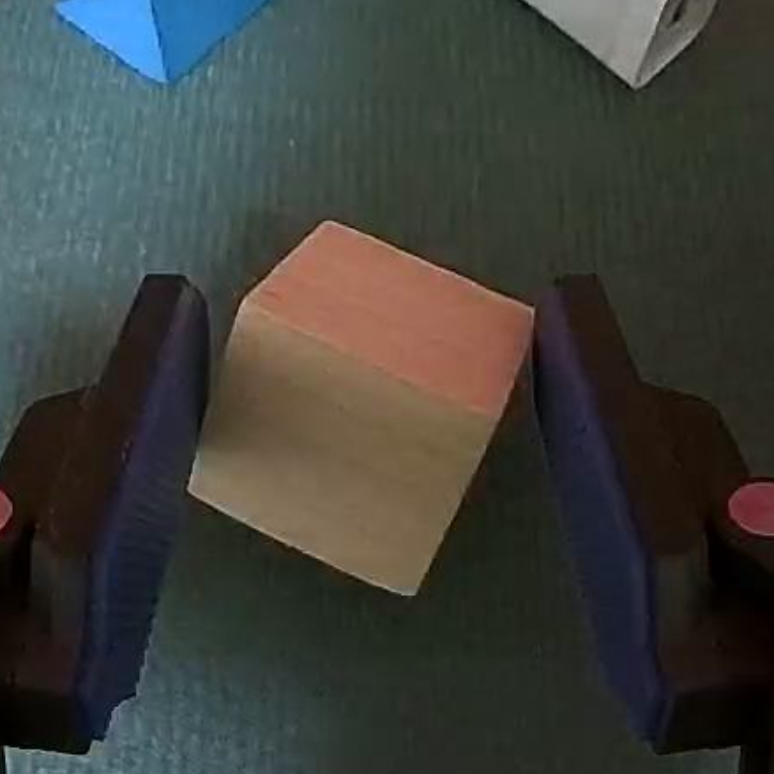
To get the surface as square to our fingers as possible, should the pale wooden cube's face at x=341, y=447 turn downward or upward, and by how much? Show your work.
Normal (right, down, forward): x=-0.34, y=0.54, z=-0.77
Fingers: x=-0.02, y=-0.57, z=0.82
Result: turn it 1° up
